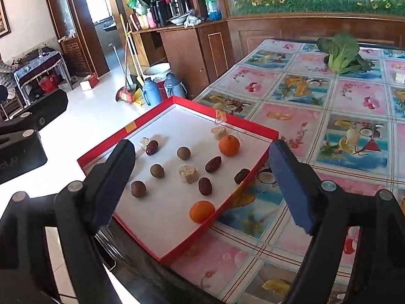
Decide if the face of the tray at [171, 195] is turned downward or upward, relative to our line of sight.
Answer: up
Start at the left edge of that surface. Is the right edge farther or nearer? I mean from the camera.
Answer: nearer
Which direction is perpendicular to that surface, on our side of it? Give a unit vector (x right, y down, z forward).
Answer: [-0.17, -0.70, -0.70]
